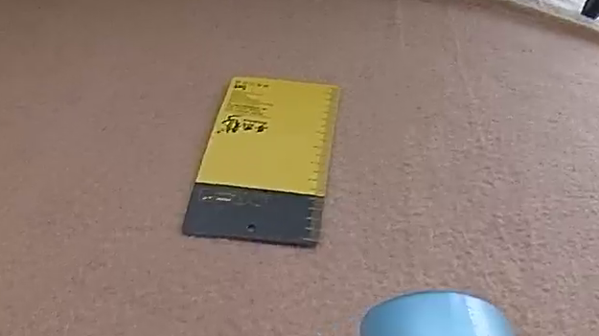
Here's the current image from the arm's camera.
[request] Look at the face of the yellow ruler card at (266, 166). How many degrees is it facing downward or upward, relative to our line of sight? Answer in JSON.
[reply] {"direction": "up", "degrees": 47}
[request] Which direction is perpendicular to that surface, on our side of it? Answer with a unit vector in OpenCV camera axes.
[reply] [0.14, -0.72, -0.68]
